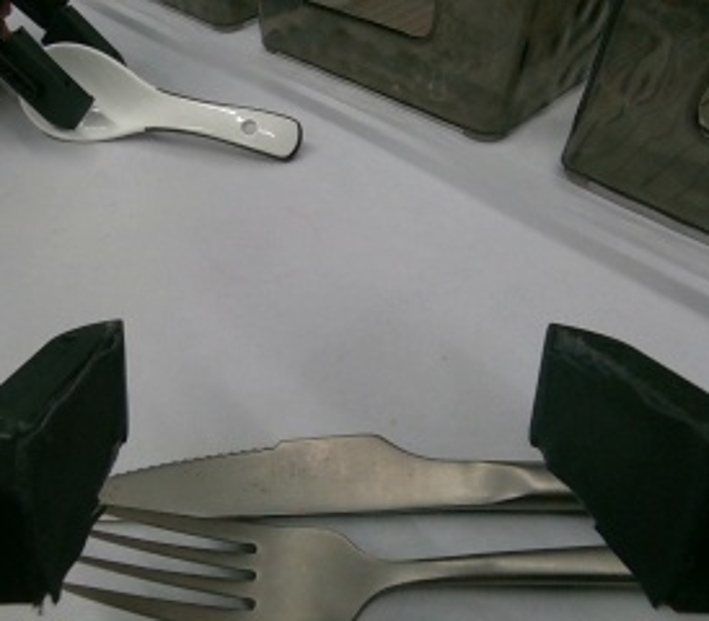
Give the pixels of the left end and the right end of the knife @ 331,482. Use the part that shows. 102,485 and 576,479
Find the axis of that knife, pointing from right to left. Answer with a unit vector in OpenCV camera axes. [-1.00, 0.04, -0.04]
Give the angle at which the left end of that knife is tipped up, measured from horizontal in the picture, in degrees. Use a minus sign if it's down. -1
